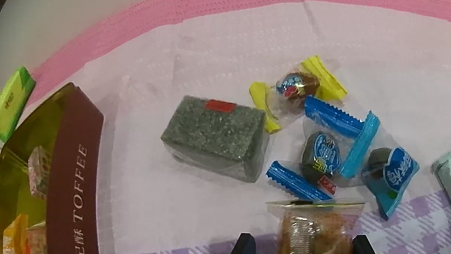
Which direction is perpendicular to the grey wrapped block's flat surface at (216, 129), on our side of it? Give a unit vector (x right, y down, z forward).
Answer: [-0.22, -0.55, -0.81]
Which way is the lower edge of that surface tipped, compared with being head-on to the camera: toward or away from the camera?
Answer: toward
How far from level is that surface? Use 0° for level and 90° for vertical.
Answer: 0°
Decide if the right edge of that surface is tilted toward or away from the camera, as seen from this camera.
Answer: toward
